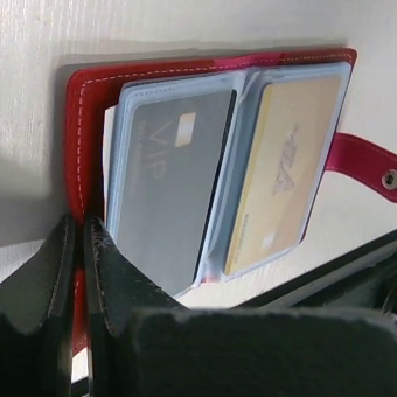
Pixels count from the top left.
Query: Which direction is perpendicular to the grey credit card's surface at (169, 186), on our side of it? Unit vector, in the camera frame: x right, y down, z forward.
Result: x=0.74, y=0.41, z=-0.53
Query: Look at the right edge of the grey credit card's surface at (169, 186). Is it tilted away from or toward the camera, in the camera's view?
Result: away
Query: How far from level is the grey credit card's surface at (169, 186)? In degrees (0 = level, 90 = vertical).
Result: 2 degrees
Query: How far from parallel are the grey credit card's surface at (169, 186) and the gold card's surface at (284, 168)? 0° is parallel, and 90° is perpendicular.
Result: 1 degree
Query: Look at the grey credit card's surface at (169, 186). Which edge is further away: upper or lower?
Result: the lower edge
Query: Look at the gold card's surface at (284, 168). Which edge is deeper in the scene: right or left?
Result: the right edge
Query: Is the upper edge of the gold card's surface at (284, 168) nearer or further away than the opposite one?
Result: nearer
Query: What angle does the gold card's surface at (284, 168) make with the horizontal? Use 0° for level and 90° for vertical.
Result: 3 degrees
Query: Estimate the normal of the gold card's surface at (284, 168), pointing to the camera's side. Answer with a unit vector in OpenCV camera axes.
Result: x=0.75, y=0.41, z=-0.53
